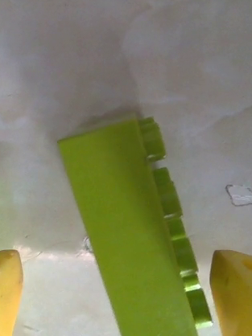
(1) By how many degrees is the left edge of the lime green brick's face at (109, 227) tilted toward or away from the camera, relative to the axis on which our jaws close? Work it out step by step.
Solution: Normal (right, down, forward): [-0.01, 0.23, -0.97]
Line between the fingertips: [1.00, -0.01, 0.04]
Result: 3 degrees away from the camera
